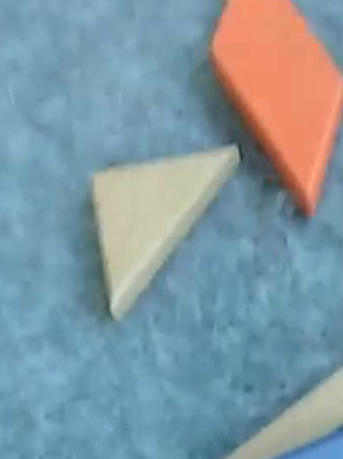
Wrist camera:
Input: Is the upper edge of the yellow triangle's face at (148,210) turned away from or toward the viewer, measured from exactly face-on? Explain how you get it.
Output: Normal (right, down, forward): [-0.14, -0.46, -0.88]
Result: Away
